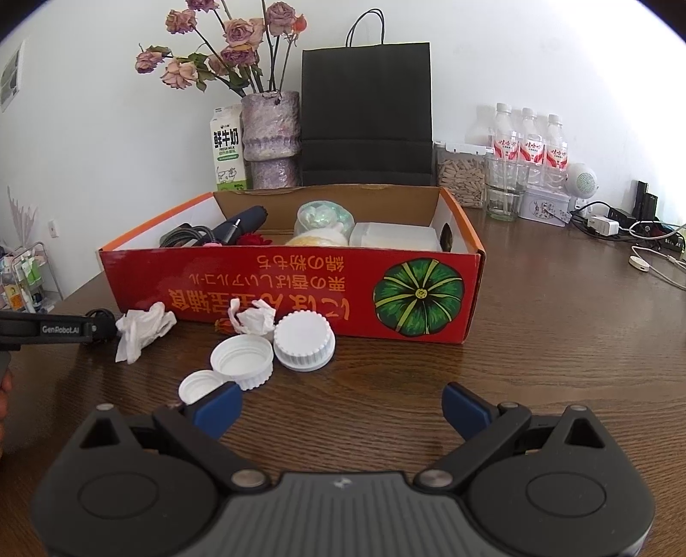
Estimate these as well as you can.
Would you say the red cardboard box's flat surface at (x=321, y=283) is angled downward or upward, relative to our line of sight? Downward.
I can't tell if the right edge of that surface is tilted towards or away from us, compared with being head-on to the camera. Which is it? Towards us.
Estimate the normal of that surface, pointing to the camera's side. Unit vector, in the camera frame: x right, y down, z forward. [-0.17, 0.48, -0.86]
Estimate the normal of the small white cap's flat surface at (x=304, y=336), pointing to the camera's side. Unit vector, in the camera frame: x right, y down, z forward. [0.01, -0.68, -0.73]
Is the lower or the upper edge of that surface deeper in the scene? The upper edge.
